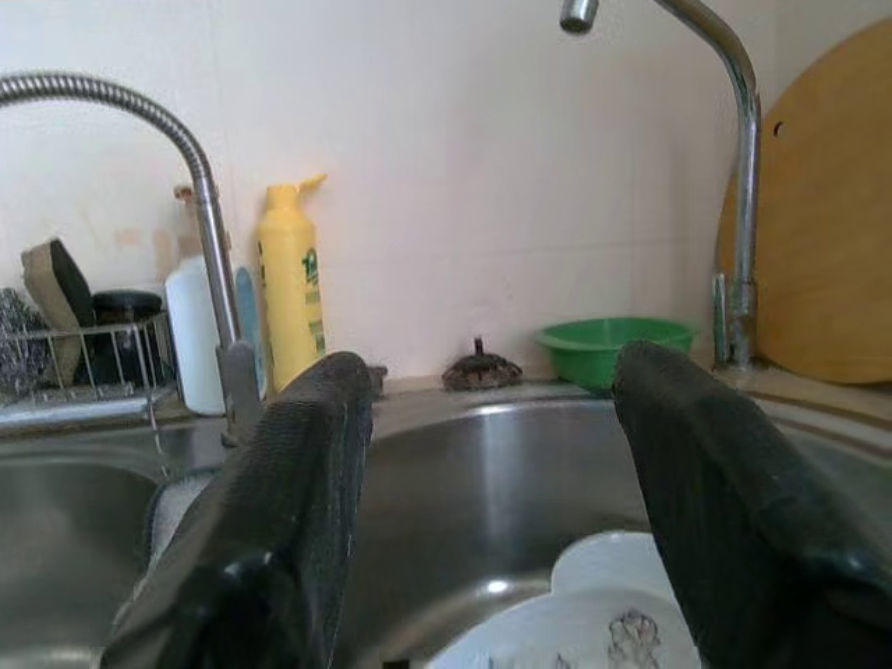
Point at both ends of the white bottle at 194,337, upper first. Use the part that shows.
185,257 and 204,417
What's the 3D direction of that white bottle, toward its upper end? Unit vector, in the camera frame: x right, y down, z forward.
(-0.05, -0.99, -0.16)
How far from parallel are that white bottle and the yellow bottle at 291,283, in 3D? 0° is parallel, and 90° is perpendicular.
5 deg
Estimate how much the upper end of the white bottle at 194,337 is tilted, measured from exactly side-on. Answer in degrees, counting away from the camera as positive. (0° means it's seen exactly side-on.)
-8
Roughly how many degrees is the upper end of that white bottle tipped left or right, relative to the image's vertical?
left by 7 deg
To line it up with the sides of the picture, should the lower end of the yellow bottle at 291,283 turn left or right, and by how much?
turn it left by 6 deg
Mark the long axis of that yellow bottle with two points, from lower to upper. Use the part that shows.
302,388 and 280,175
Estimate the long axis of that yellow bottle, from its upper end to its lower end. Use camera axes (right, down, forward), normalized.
(0.09, 0.99, 0.09)
